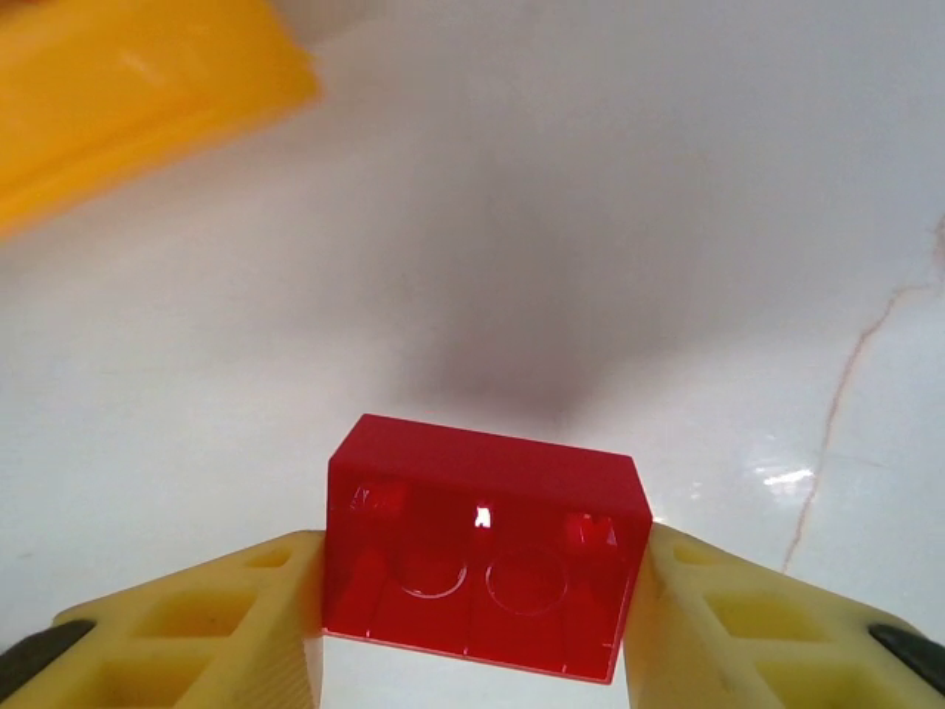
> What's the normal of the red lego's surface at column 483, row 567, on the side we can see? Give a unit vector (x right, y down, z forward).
(-0.07, 0.19, -0.98)
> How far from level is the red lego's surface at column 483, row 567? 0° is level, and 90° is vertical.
4°
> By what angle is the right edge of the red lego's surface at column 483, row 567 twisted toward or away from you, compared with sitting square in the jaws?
toward me by 4°
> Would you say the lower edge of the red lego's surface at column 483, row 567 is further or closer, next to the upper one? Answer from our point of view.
further
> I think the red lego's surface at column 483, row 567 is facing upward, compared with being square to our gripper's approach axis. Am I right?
yes
